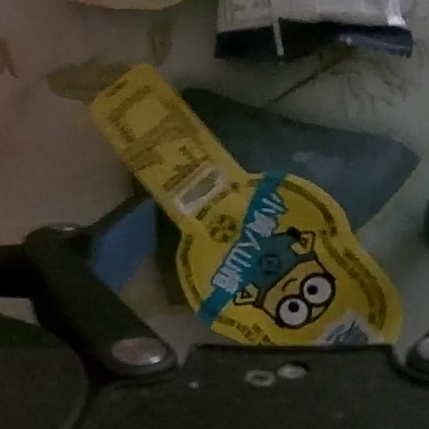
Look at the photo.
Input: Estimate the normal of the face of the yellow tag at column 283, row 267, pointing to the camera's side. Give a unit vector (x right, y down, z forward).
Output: [-0.14, -0.03, -0.99]
